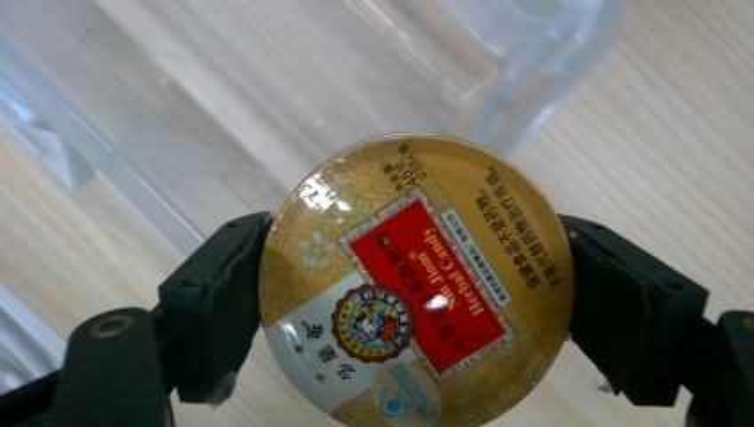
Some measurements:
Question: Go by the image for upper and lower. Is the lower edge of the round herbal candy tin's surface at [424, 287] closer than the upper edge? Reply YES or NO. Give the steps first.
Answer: Normal (right, down, forward): x=0.01, y=0.09, z=-1.00
Result: NO

